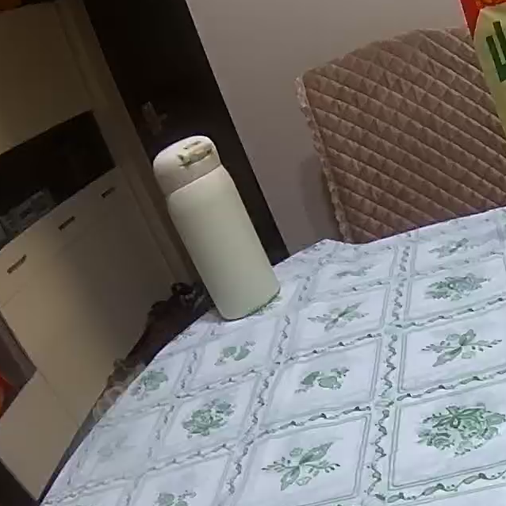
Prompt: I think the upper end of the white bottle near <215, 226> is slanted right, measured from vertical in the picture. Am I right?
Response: Nope.

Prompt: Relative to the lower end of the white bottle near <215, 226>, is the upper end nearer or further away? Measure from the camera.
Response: Nearer.

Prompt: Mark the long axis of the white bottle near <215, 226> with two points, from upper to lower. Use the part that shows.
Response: <178, 141> and <255, 310>

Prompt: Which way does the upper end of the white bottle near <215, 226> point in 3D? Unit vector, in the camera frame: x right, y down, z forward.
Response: (-0.42, -0.87, -0.25)

